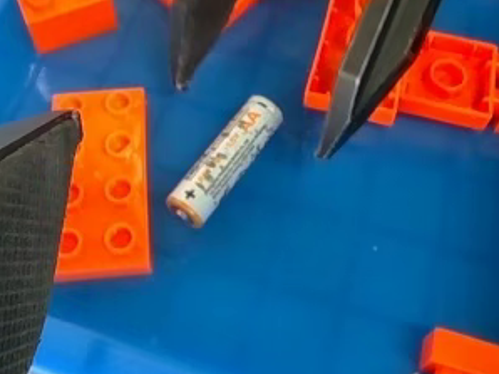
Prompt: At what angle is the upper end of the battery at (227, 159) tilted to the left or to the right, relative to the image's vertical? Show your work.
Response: Ends: upper (273, 102); lower (180, 217)
Result: 39° right

